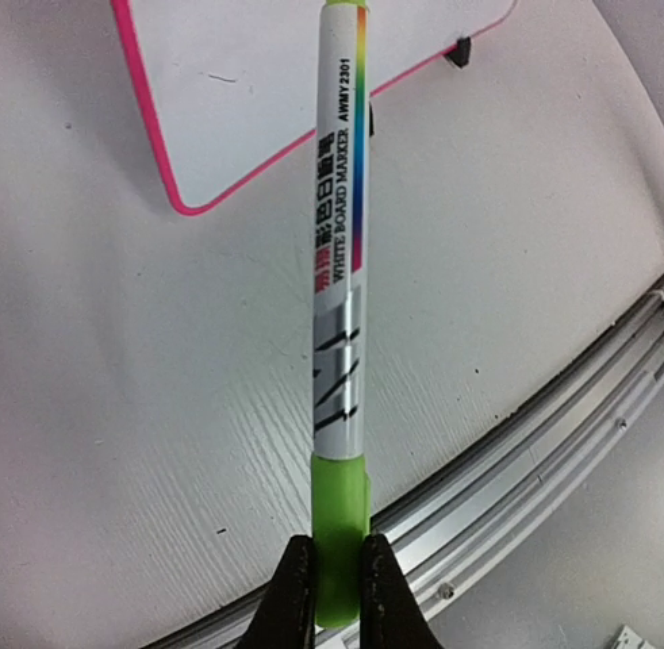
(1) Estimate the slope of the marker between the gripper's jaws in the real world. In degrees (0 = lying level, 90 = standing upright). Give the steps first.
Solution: Ends: upper (344, 0); lower (337, 626)
Axis, lower to upper (right, down, forward): [0.01, -1.00, -0.03]
Up: [0.34, -0.13, -0.93]
Result: 9°
